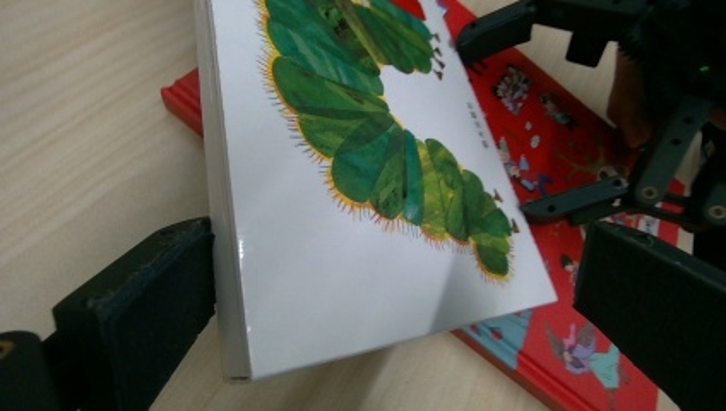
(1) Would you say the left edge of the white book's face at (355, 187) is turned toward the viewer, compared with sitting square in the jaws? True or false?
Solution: true
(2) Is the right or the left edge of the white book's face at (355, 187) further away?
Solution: the right edge
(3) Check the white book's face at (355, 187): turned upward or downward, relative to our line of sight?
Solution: upward
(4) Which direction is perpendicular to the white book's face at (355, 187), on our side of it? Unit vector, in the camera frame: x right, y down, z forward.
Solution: [0.59, -0.40, -0.70]
